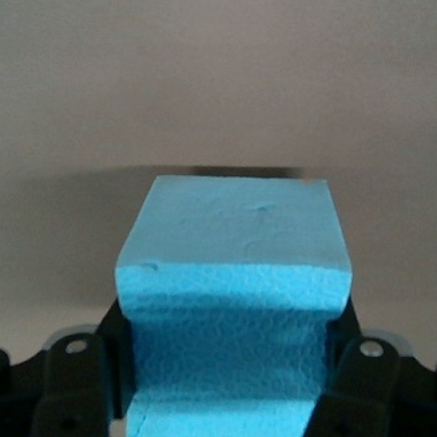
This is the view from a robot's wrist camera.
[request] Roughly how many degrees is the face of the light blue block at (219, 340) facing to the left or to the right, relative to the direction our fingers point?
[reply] 4 degrees right
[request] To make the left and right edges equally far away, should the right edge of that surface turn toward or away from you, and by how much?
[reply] turn it 1 degree away from me
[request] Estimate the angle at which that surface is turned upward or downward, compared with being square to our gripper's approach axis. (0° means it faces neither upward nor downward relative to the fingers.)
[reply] 8 degrees down
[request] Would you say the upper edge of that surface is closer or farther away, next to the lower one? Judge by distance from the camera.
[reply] closer
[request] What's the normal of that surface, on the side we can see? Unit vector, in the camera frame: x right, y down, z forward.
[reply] x=-0.03, y=0.40, z=-0.92
